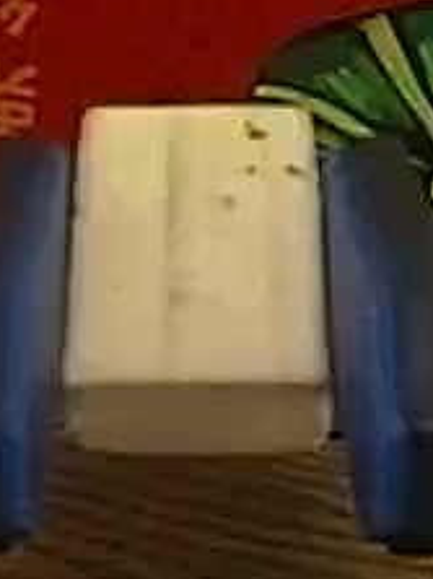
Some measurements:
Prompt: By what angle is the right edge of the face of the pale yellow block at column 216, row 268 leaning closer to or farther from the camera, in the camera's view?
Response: 4 degrees closer to the camera

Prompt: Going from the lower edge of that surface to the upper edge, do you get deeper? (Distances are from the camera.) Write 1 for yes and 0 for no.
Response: 1

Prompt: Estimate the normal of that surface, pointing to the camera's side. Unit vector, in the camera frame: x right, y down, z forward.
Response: [-0.05, -0.59, -0.81]

